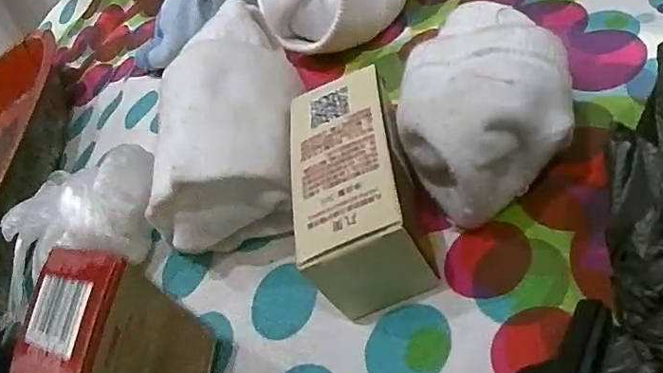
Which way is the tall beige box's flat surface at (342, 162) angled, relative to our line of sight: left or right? Left
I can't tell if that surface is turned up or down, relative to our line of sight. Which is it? Up
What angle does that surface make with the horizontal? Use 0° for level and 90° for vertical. 1°
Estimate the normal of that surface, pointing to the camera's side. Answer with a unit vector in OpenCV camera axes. [-0.46, -0.59, -0.67]
